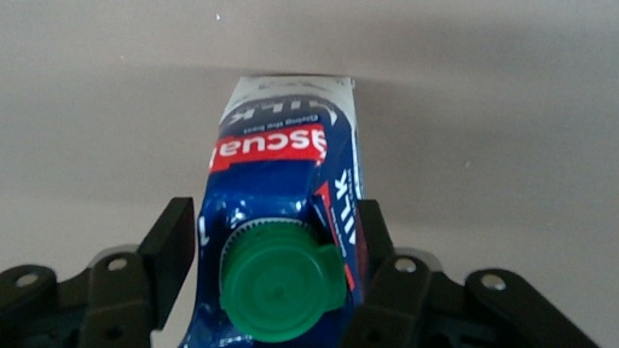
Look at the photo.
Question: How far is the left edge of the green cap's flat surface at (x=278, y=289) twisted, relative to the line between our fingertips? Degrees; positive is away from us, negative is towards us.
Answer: -3

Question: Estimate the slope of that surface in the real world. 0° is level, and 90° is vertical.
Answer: 11 degrees

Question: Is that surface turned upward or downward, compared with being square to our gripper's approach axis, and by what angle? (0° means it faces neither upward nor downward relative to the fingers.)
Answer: upward by 5 degrees

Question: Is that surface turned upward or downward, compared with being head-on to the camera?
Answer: downward

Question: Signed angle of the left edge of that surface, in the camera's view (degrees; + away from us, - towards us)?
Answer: -1

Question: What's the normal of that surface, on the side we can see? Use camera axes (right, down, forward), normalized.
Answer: (0.07, 0.23, -0.97)

